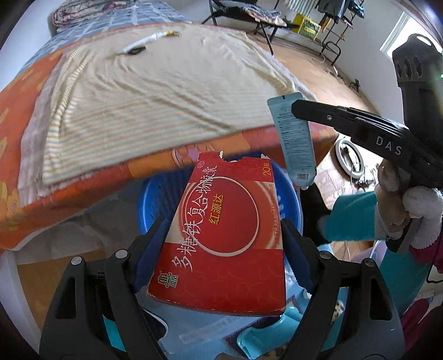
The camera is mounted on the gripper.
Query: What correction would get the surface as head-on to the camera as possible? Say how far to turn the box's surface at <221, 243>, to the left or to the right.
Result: turn it to the right by 4 degrees
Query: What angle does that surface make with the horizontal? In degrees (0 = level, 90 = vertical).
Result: 30 degrees
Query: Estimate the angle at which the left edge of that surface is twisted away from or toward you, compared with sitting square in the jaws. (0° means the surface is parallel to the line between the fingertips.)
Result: away from me by 5 degrees
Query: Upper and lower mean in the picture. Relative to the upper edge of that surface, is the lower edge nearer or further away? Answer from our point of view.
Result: nearer
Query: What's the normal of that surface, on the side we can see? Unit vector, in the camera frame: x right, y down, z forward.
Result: x=-0.07, y=-0.73, z=-0.68
